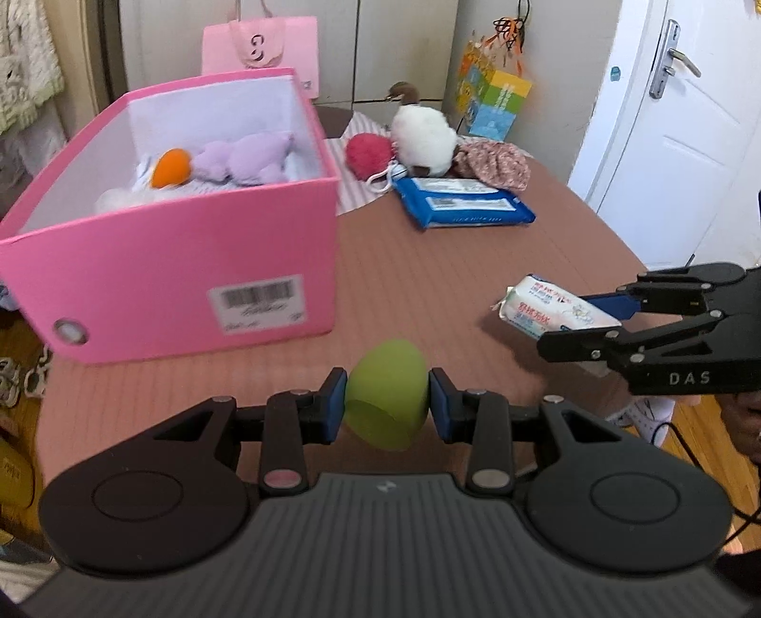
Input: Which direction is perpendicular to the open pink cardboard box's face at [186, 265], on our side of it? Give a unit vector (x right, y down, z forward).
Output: [0.28, 0.75, -0.60]
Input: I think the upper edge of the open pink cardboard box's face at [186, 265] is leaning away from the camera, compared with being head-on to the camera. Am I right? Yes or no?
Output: no
